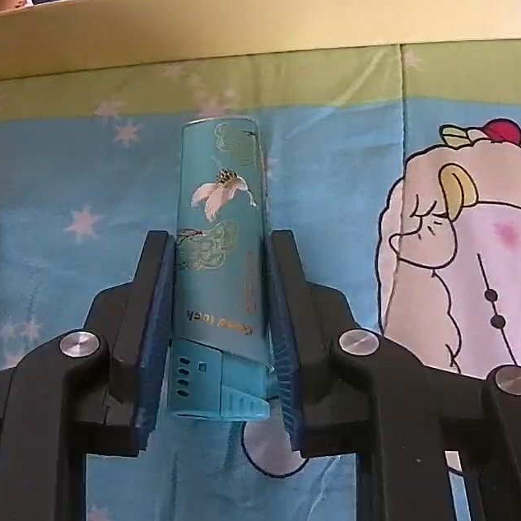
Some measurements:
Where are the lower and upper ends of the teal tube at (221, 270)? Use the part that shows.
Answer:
(222, 421) and (220, 117)
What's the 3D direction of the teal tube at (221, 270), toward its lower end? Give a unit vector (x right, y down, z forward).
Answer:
(0.05, 0.92, -0.40)
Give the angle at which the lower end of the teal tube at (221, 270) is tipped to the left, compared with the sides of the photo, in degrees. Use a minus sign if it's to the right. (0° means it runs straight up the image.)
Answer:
0
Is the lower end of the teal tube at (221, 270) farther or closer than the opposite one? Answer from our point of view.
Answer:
Closer
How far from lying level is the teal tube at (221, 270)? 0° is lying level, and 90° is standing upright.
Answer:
0°
